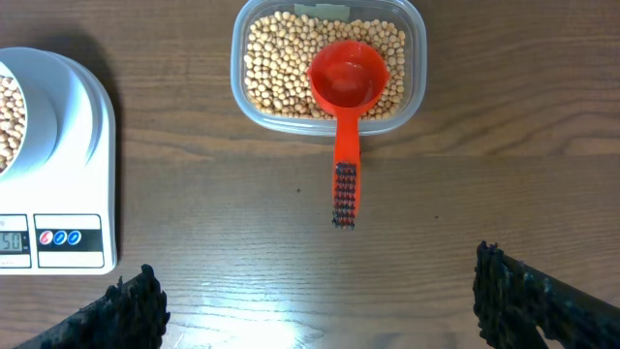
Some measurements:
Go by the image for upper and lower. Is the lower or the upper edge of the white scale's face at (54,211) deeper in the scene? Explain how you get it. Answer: Normal (right, down, forward): [0.01, 0.11, -0.99]
Result: lower
